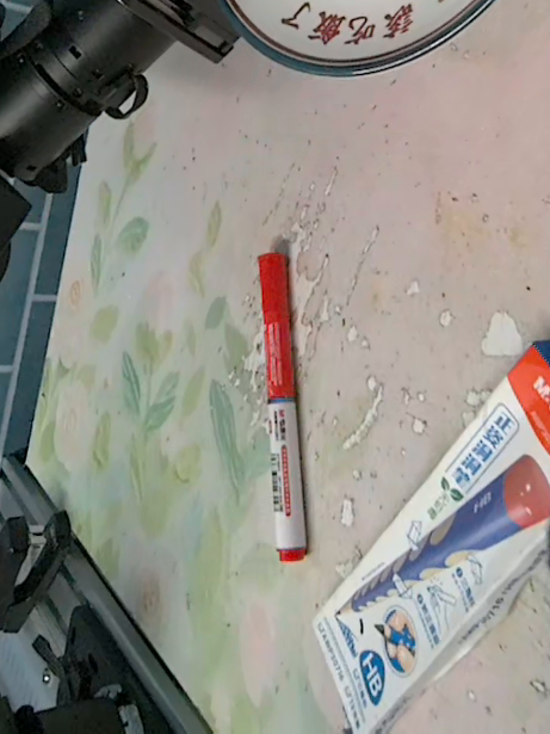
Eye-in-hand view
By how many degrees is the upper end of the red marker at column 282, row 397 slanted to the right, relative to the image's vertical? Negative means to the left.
-3
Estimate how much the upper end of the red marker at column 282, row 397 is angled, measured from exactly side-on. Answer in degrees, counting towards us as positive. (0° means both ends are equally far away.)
-4
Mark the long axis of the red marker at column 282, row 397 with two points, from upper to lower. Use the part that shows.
column 273, row 251 and column 291, row 561
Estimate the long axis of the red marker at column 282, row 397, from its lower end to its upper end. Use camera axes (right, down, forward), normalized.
x=-0.06, y=-0.99, z=0.10
